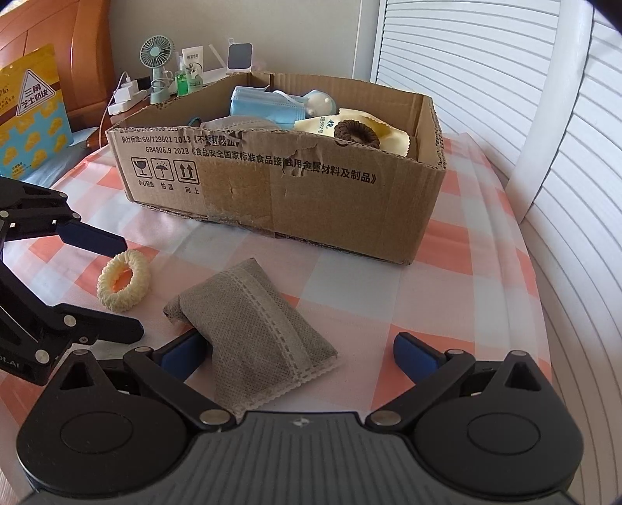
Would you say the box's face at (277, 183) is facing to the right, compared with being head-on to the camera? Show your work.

Normal (right, down, forward): [-0.30, 0.66, -0.69]
Result: No.

